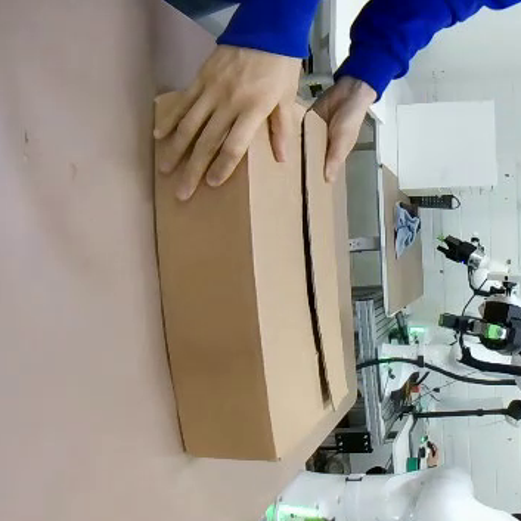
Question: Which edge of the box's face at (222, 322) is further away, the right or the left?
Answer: Left.

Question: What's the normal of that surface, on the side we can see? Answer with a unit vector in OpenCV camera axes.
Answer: [-0.40, 0.07, -0.91]

